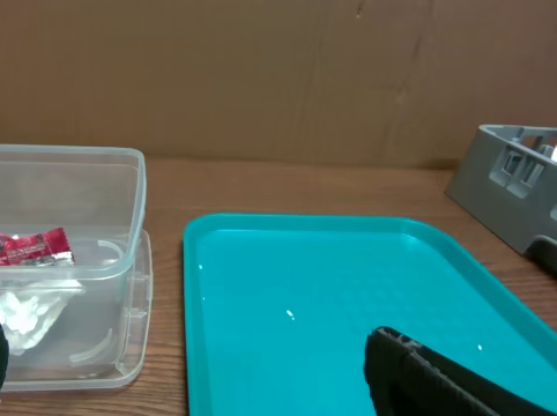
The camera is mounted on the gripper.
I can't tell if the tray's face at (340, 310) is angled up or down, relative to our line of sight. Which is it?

Up.

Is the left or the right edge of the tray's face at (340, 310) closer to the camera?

Left.

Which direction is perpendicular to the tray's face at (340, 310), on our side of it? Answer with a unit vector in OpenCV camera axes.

x=0.16, y=-0.86, z=-0.48

